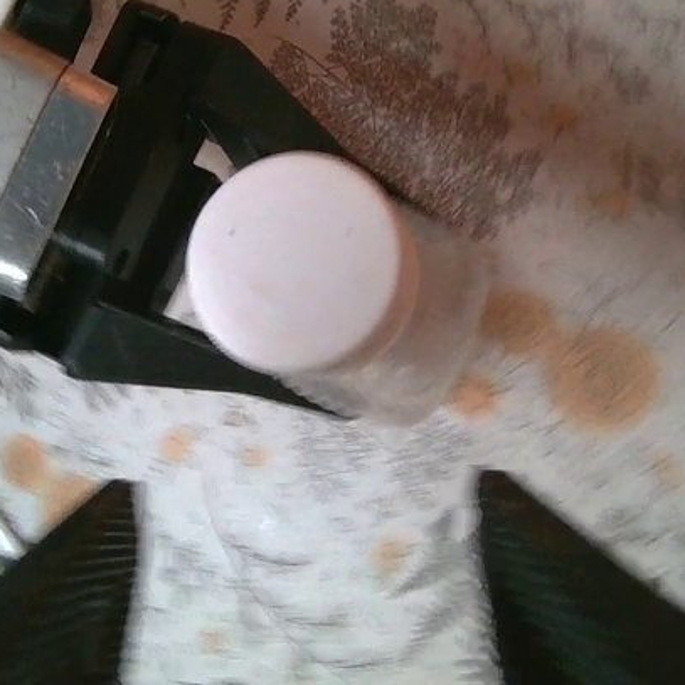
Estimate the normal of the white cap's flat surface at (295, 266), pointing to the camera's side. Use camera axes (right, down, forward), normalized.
[-0.14, -0.02, -0.99]
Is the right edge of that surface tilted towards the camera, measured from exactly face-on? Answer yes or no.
yes
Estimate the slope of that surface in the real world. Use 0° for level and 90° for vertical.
4 degrees
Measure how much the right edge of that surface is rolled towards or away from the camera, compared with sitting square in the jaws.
12 degrees towards
